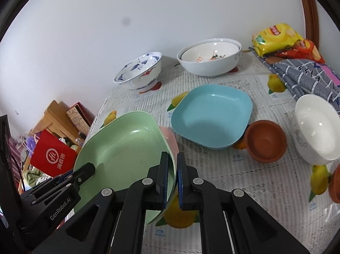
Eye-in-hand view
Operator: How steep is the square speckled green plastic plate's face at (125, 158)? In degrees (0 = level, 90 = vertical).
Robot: 10 degrees
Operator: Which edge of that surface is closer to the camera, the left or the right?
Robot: the right edge
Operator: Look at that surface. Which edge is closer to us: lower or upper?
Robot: the lower edge
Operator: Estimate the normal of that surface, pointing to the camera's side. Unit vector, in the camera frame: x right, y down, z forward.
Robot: (-0.37, -0.43, -0.82)
